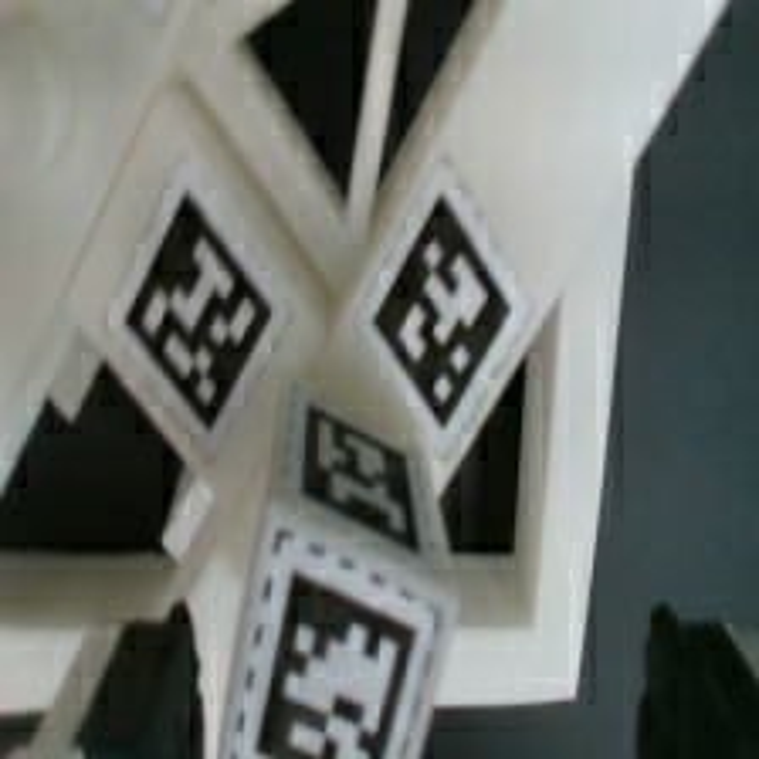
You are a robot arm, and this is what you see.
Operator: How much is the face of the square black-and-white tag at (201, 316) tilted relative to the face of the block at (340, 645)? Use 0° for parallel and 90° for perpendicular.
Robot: 1 deg
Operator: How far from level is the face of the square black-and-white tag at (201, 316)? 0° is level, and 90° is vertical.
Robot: 1 deg
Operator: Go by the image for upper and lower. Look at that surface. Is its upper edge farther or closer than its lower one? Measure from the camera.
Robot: closer
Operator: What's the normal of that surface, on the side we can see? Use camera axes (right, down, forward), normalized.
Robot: [0.07, 0.35, -0.94]
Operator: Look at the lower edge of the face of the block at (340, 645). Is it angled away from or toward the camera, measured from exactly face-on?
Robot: away
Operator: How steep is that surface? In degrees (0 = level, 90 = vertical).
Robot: 2 deg
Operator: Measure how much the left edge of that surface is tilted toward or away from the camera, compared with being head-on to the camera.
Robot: 1 deg toward
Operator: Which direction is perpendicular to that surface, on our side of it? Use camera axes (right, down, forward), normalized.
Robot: [0.07, 0.37, -0.93]
